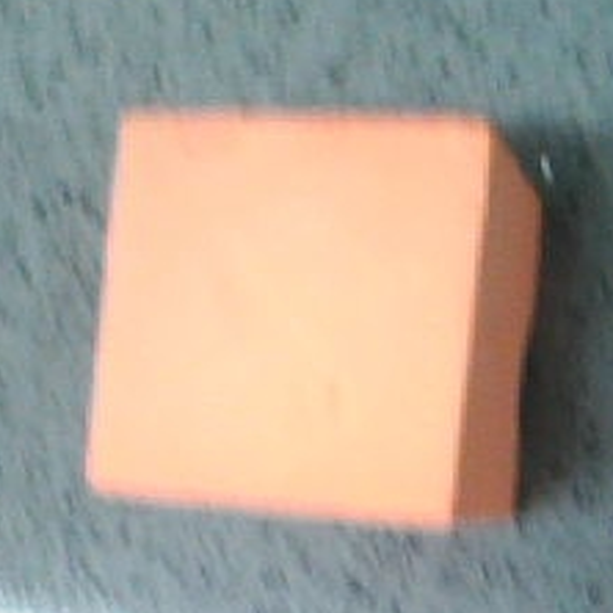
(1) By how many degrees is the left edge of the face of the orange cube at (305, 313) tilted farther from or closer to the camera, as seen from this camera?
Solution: 17 degrees farther from the camera
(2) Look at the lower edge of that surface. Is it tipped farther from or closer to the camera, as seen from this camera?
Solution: closer to the camera
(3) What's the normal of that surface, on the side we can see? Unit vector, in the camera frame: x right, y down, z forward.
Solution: [-0.29, -0.16, -0.95]
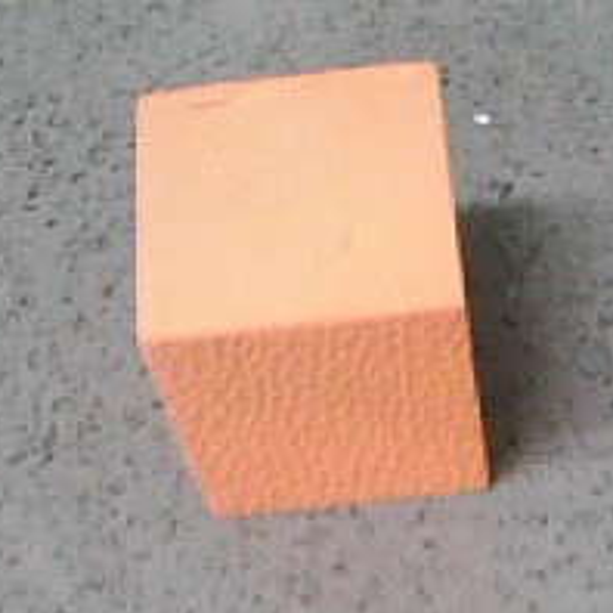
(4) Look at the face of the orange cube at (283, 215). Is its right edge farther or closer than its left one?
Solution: closer
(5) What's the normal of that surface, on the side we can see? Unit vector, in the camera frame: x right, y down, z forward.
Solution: [-0.15, -0.65, -0.74]
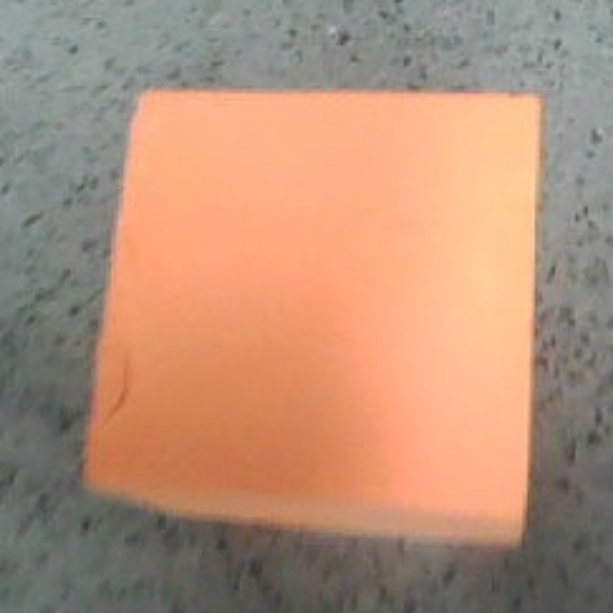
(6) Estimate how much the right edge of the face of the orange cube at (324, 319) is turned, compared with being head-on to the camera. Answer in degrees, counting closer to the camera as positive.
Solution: 8
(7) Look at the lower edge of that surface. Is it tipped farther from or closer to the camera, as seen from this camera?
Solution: closer to the camera
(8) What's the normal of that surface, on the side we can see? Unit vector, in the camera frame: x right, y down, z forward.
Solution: [-0.15, -0.25, -0.96]
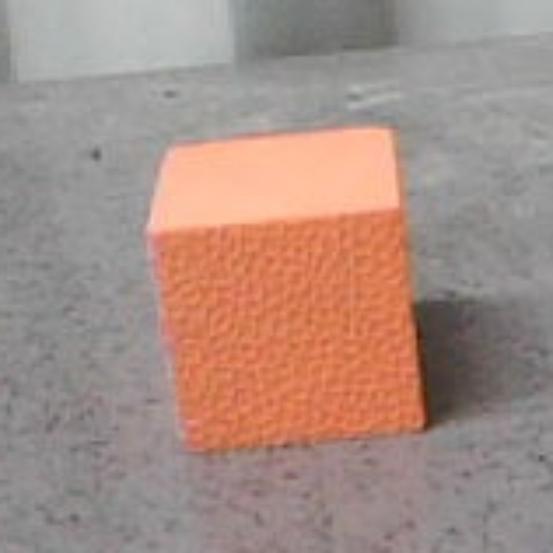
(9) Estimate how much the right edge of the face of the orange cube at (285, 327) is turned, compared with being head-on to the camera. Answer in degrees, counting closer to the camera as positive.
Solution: 1
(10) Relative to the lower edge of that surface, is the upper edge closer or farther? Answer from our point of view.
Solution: closer
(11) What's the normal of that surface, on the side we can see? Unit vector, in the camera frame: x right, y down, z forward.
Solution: [-0.02, 0.40, -0.91]
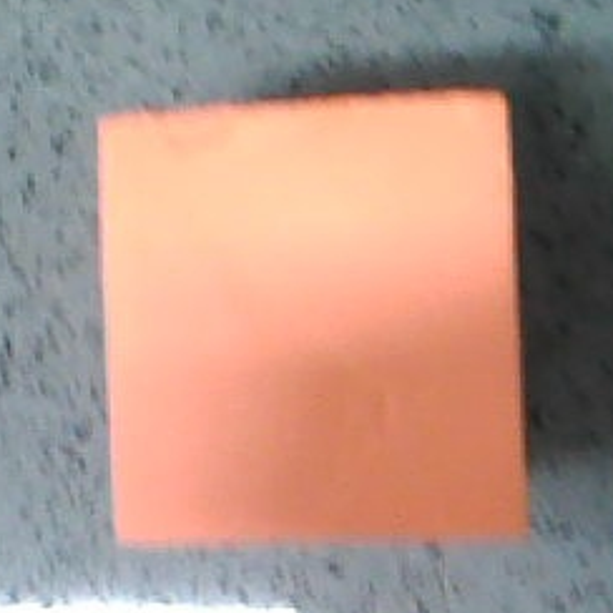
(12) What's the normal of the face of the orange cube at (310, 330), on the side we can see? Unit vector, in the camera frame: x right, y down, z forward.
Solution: [-0.08, -0.03, -1.00]
